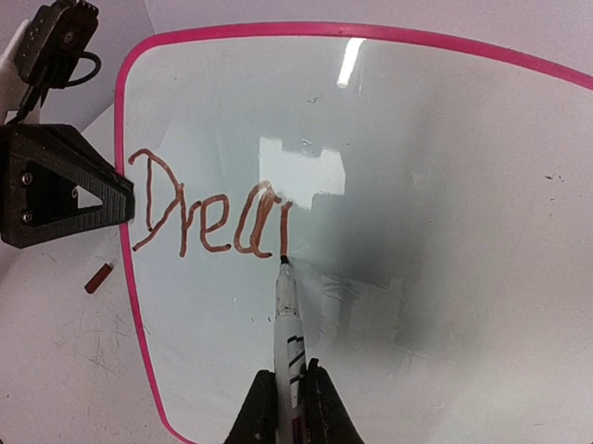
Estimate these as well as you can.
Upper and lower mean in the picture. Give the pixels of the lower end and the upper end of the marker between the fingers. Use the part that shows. x=292, y=443 and x=286, y=255
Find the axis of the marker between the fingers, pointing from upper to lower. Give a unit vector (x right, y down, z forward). [0.04, 0.44, -0.90]
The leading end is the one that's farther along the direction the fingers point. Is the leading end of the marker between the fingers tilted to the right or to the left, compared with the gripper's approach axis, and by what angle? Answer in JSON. {"direction": "left", "degrees": 1}
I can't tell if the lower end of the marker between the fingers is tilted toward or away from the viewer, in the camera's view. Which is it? toward
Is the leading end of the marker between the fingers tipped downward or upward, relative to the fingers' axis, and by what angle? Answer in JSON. {"direction": "none", "degrees": 0}
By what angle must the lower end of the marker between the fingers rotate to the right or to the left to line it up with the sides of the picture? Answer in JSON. {"turn": "left", "degrees": 2}
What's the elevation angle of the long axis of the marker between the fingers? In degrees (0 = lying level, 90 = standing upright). 27°
